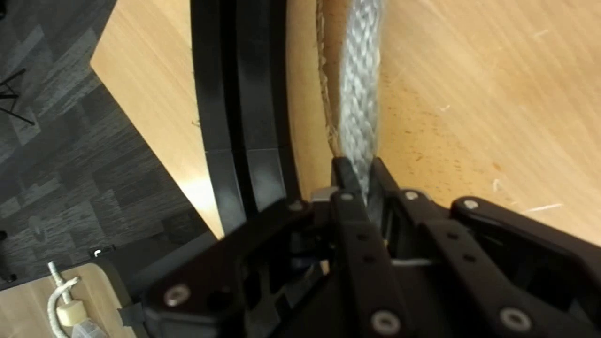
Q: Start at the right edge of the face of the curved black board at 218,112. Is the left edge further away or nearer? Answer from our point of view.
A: Further away.
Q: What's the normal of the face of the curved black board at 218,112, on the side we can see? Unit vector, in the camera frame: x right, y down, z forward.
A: [-0.33, 0.22, -0.92]
